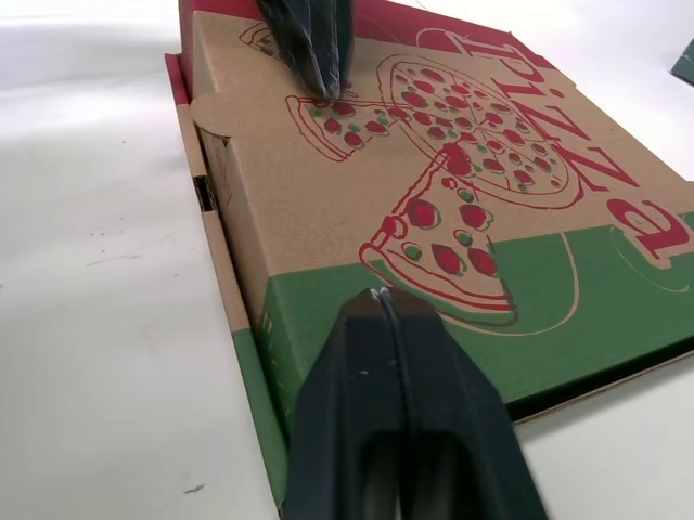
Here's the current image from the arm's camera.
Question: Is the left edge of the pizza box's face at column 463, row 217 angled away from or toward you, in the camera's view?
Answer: toward me

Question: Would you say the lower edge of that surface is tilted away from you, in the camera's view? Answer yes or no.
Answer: no

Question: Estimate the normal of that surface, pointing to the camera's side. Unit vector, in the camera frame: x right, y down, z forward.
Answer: [0.31, -0.60, -0.73]

